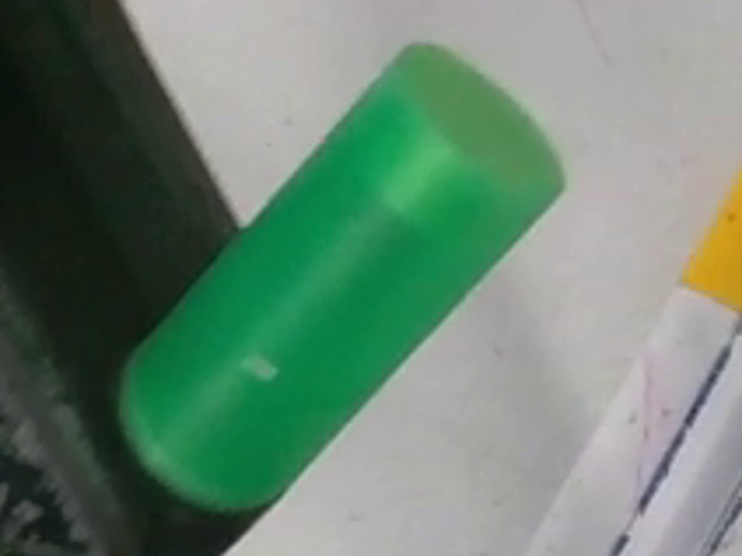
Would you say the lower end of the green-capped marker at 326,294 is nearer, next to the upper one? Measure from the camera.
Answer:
no
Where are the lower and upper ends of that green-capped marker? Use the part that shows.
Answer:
158,478 and 507,96
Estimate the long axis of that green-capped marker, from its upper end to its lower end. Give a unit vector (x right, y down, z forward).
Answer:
(-0.66, 0.72, 0.21)
